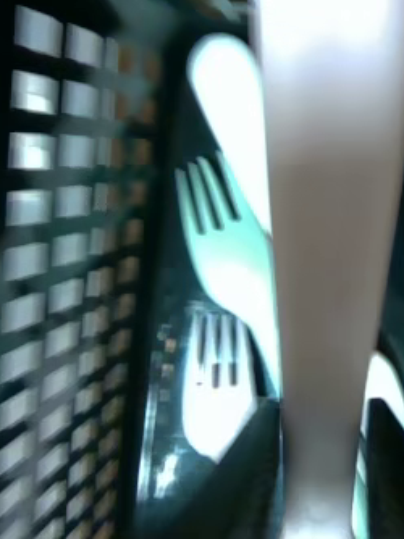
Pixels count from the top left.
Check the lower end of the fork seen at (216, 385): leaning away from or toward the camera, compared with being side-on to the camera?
away
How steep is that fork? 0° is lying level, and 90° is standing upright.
8 degrees
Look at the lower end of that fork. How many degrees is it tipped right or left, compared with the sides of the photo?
3 degrees left
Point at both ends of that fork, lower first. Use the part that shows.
(212, 462) and (220, 312)
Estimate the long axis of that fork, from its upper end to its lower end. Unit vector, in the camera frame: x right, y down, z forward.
[-0.05, 0.99, 0.10]
